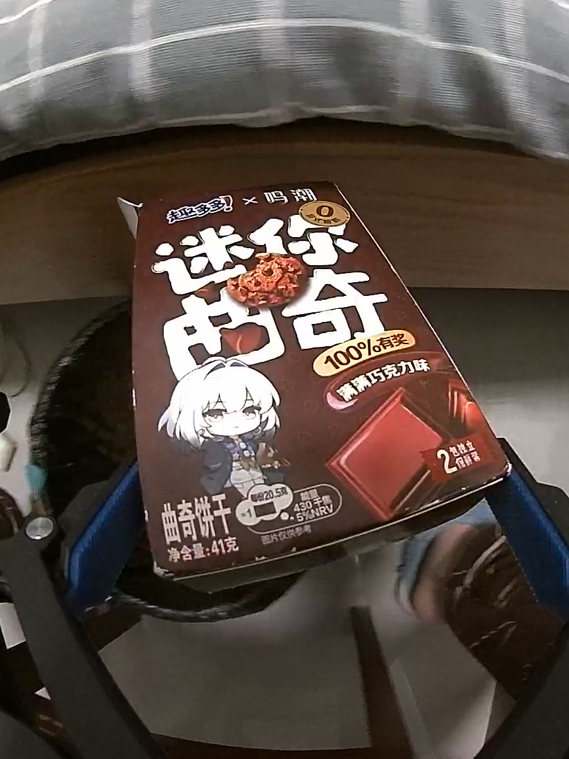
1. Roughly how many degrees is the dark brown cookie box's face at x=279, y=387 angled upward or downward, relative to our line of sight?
Up by 32 deg
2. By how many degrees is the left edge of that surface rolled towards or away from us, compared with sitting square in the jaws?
Towards by 2 deg
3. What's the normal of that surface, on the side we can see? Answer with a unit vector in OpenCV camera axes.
x=-0.04, y=-0.55, z=-0.84
